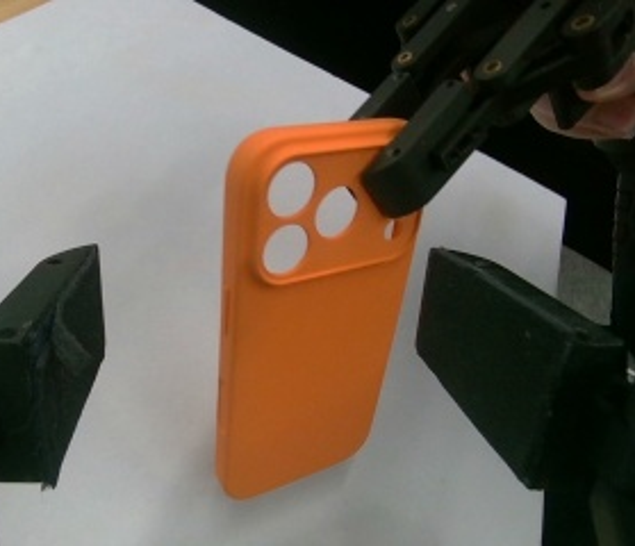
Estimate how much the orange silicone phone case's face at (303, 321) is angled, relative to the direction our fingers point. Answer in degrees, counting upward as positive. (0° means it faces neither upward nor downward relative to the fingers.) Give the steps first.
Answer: Normal (right, down, forward): [0.57, 0.42, -0.71]
Fingers: [-0.20, -0.30, 0.93]
Result: -10
